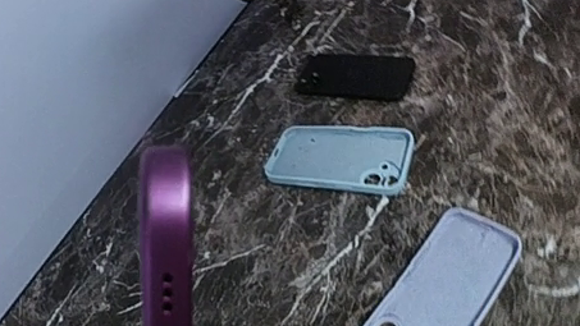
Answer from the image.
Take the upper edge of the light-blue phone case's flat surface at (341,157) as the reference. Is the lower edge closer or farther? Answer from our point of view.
Closer.
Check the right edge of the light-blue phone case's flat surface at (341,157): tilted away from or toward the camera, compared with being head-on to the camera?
Toward.
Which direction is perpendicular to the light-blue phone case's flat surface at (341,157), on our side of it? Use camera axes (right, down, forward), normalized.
[-0.33, -0.63, -0.70]
